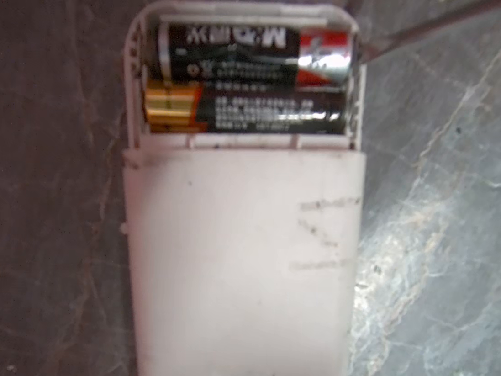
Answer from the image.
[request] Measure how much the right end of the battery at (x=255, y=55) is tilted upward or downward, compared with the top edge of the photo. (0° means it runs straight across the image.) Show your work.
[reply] Ends: right (x=354, y=61); left (x=157, y=49)
Result: Down by 3 degrees.
